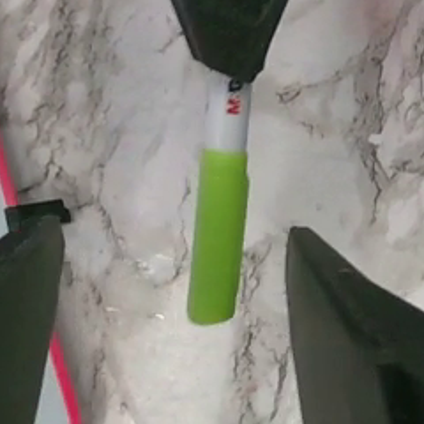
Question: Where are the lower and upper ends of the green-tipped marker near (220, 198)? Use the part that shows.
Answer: (209, 325) and (232, 74)

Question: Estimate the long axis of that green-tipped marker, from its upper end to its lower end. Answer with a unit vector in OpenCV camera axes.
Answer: [-0.09, 0.96, 0.26]

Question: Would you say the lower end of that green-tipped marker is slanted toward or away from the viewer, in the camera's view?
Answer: Away from the viewer

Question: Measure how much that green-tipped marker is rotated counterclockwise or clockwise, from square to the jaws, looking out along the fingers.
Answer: 7° clockwise

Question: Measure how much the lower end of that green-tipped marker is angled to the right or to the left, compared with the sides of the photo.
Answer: 5° to the left

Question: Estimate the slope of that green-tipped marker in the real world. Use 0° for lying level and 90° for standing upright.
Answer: 17°

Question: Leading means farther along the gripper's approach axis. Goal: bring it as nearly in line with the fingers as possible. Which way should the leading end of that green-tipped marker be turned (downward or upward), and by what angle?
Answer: Turn it 50° downward

